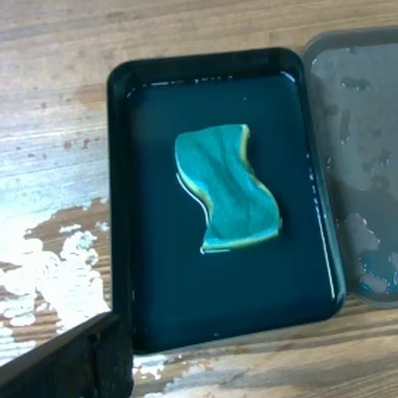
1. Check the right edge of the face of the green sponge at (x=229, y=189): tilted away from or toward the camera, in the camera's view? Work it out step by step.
Normal (right, down, forward): x=-0.20, y=-0.30, z=-0.93
Result: toward
